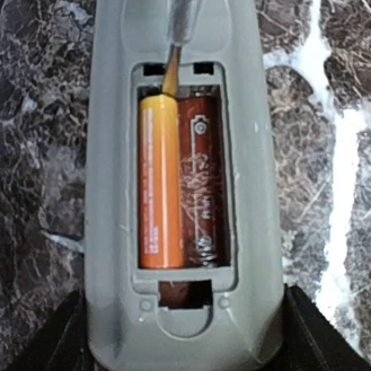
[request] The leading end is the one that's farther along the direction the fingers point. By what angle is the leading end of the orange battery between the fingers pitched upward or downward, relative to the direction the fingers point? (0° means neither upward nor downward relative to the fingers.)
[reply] 46° up.
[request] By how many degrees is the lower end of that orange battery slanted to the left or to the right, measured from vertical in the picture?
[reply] 1° right.
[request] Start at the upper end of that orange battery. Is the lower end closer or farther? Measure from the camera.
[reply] Closer.
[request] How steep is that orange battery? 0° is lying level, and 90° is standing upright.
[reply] 1°.
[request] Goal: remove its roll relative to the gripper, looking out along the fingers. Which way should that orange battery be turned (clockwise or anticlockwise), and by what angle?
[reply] Turn it 2° clockwise.
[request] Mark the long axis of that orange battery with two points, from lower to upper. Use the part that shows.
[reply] (163, 268) and (159, 95)
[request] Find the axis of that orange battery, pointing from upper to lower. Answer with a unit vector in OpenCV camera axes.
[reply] x=0.04, y=0.99, z=-0.13
